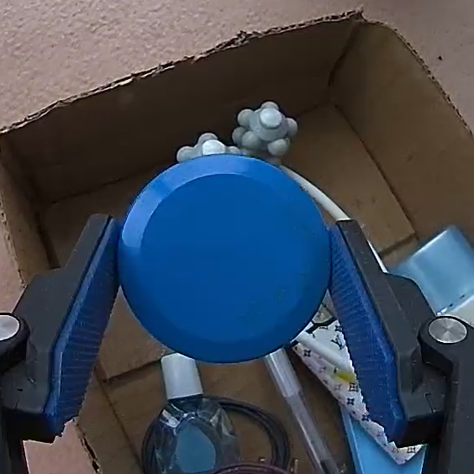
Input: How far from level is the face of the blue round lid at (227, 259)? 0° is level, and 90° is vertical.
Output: 16 degrees
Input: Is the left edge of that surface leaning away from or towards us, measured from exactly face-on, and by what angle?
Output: towards by 4 degrees
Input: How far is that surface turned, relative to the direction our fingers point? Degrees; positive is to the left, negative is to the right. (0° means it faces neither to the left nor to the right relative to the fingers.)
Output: -4
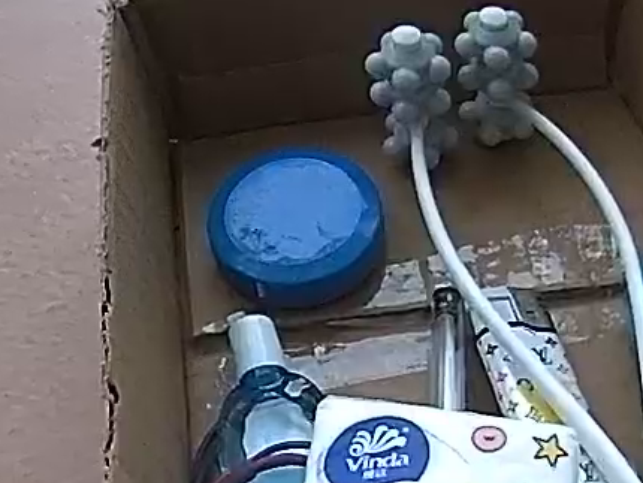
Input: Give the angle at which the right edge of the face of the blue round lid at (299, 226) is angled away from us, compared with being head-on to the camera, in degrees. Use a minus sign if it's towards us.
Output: -9
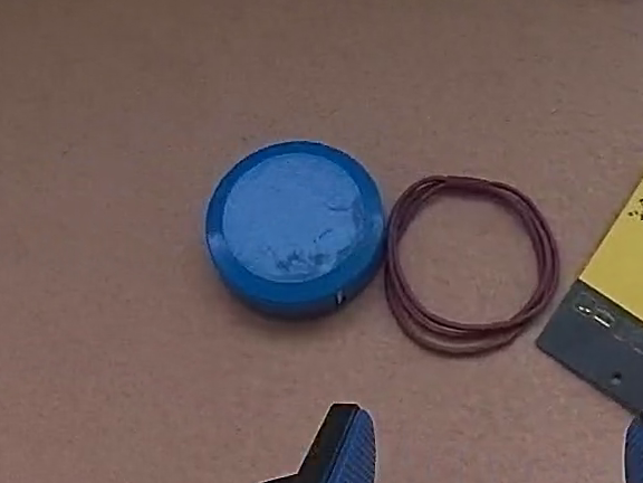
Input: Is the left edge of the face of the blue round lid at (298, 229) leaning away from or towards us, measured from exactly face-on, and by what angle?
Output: away by 7 degrees
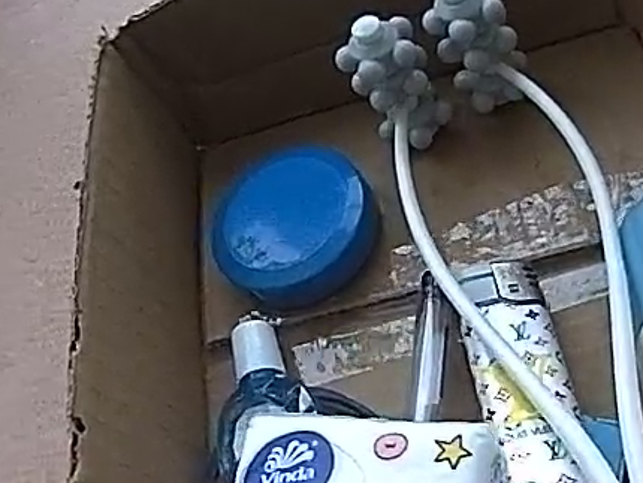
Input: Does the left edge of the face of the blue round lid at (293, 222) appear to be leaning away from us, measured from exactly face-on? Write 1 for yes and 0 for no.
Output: 1
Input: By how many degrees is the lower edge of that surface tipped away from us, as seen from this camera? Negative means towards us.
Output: -33
